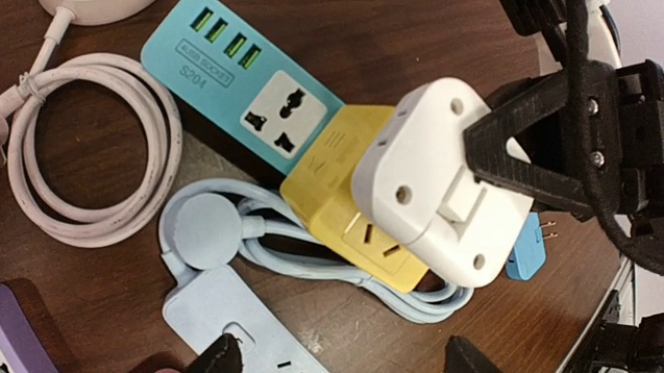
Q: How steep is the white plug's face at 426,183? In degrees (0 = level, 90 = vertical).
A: 9 degrees
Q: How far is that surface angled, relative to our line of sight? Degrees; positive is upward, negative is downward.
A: 0
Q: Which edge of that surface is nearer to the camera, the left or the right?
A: the left edge
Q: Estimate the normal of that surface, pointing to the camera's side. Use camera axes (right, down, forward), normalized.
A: (0.33, 0.02, -0.94)
